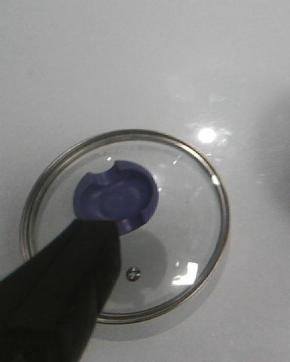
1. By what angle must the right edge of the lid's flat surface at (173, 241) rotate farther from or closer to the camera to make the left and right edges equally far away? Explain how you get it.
Normal (right, down, forward): x=-0.17, y=-0.39, z=-0.90
Result: Turn it farther from the camera by 6 degrees
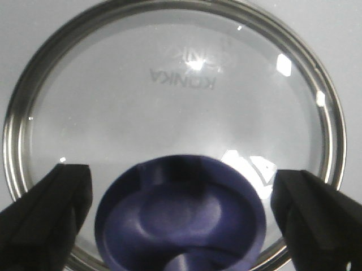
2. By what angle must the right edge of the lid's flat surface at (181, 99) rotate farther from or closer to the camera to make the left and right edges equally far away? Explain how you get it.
Normal (right, down, forward): x=0.03, y=0.33, z=-0.94
Result: Turn it closer to the camera by 2 degrees
